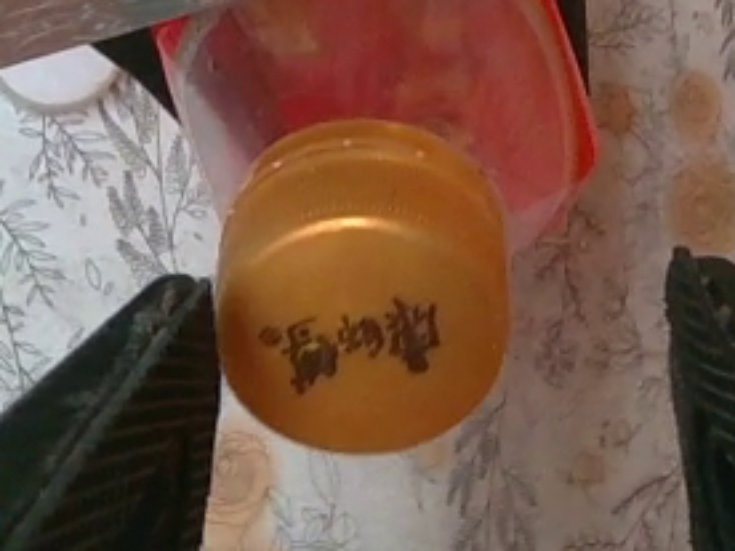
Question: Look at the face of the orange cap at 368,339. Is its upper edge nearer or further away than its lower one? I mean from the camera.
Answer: Nearer.

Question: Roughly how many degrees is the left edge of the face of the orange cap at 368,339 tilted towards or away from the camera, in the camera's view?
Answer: 1 deg towards.

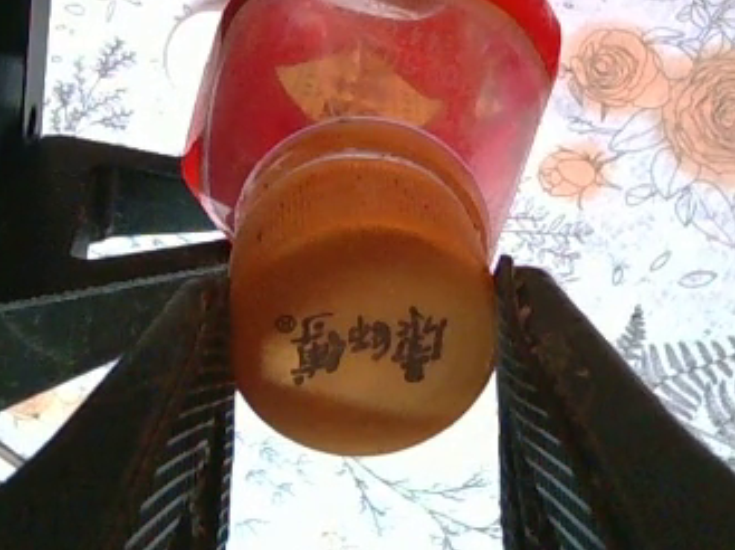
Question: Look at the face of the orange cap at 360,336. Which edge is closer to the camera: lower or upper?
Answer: Upper.

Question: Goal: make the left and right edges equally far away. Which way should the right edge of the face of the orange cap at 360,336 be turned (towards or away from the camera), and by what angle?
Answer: Turn it 2 deg towards the camera.

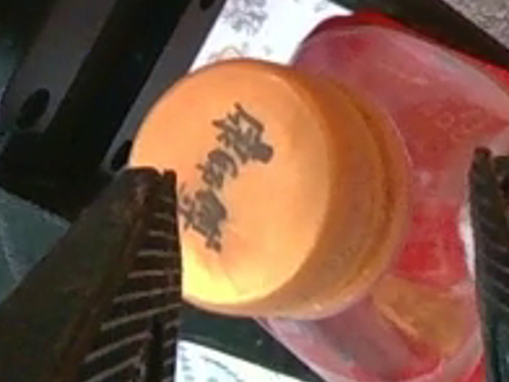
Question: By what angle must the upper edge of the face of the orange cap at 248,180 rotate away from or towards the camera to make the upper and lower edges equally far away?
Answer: Turn it 1 deg away from the camera.

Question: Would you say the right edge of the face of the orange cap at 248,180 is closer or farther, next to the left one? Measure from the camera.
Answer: Closer.

